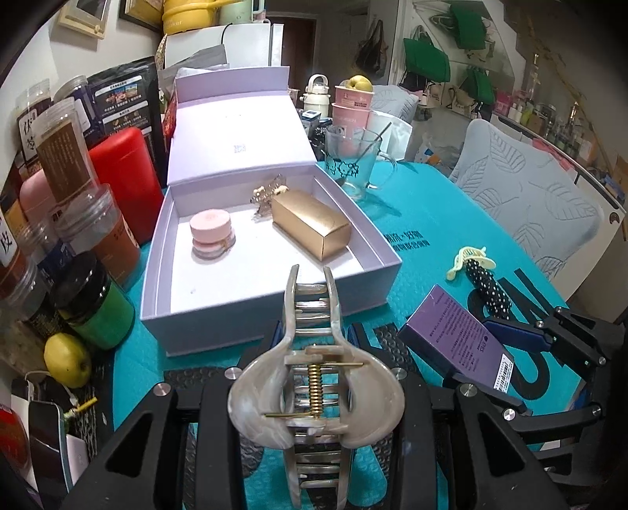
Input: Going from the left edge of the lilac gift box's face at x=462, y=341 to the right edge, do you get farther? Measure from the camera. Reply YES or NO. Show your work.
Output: Normal (right, down, forward): (0.17, -0.68, -0.71)
Result: YES
